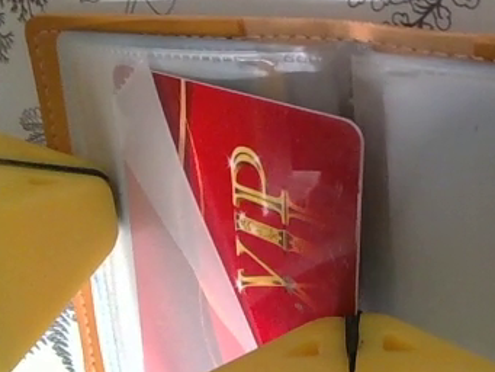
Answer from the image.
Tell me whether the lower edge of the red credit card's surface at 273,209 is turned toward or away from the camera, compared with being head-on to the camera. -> away from the camera
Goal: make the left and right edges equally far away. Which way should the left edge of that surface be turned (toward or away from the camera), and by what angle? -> turn it 41 degrees toward the camera
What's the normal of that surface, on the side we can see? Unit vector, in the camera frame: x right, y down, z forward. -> [-0.64, 0.34, -0.69]
